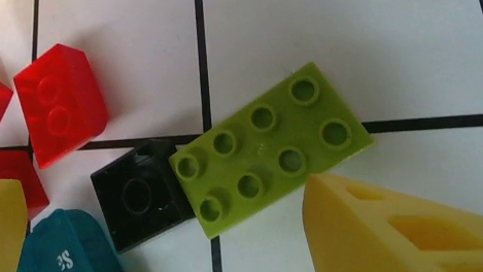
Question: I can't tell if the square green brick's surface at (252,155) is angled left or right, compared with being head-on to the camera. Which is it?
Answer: left

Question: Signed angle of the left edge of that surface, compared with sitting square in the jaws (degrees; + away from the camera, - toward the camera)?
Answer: 27

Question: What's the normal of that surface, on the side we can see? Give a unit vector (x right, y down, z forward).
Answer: x=-0.27, y=-0.02, z=-0.96

